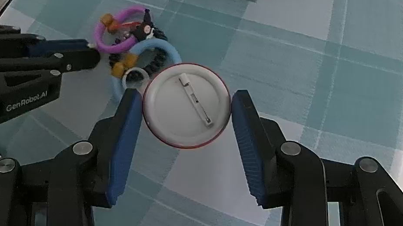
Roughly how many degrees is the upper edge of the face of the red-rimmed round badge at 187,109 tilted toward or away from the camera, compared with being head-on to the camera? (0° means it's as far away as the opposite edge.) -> Away by 6°
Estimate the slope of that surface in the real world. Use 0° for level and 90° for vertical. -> 15°
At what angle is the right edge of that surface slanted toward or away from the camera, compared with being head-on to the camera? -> 0°
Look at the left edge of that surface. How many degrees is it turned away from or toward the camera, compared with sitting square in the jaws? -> 0°
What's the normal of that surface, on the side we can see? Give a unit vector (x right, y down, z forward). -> [0.05, -0.10, -0.99]
